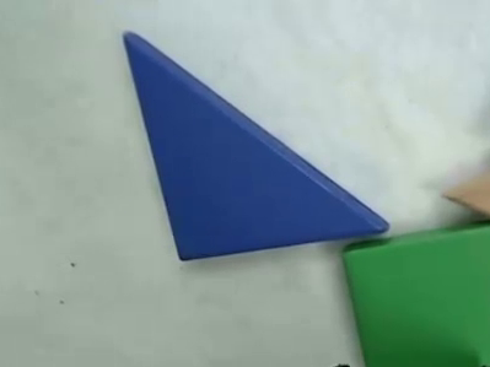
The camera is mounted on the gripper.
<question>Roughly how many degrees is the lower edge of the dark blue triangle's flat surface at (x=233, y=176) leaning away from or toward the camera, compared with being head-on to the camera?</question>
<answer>away from the camera by 7°</answer>
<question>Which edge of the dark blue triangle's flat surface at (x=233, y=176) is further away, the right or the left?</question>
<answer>the left edge</answer>
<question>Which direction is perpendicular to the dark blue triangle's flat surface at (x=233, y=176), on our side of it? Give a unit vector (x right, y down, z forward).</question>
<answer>[-0.35, 0.13, -0.93]</answer>
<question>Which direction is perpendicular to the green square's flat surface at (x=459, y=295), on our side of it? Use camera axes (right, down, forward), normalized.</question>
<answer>[-0.29, 0.14, -0.95]</answer>
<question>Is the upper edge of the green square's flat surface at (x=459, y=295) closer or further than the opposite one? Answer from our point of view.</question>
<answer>closer</answer>
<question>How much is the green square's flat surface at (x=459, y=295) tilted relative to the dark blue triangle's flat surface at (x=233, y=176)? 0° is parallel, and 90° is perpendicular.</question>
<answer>4°</answer>
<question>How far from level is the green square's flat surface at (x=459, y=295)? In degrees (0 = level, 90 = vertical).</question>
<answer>2°</answer>
